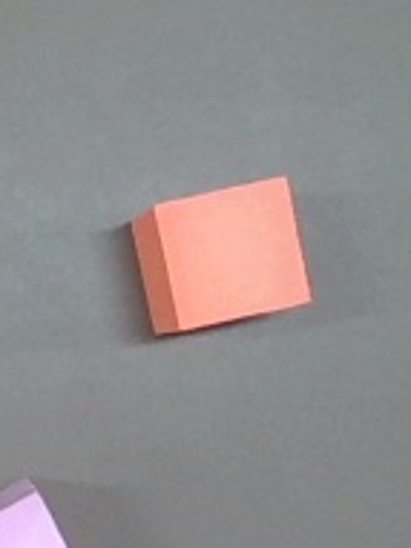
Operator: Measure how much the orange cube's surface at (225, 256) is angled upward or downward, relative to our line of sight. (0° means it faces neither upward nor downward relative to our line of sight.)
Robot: upward by 5°
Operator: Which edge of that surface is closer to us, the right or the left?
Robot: the left edge
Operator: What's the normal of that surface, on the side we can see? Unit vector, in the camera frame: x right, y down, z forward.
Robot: [0.23, -0.08, -0.97]
